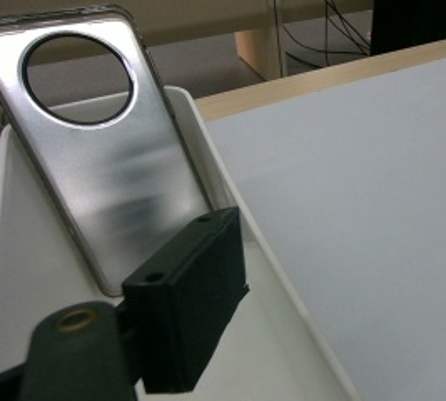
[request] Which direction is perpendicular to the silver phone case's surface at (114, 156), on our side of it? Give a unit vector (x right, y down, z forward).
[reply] x=0.20, y=0.07, z=-0.98
